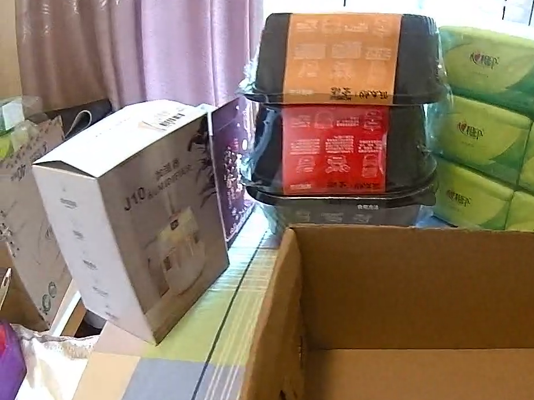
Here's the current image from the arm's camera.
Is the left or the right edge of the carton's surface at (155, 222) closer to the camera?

The left edge.

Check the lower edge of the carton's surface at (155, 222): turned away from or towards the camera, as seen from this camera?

Away from the camera.

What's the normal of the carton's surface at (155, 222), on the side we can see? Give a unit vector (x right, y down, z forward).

[0.82, 0.20, -0.54]

